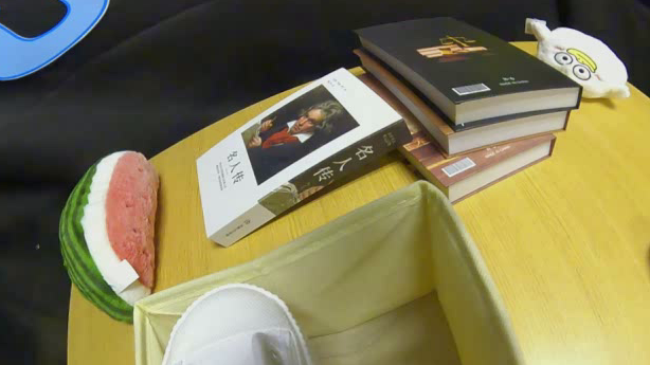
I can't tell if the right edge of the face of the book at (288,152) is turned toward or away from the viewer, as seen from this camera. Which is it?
Toward.
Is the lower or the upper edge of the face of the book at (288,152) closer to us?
Lower.
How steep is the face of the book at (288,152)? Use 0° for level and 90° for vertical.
8°.
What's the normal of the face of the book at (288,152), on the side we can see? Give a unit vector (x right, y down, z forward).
(-0.48, -0.50, -0.73)
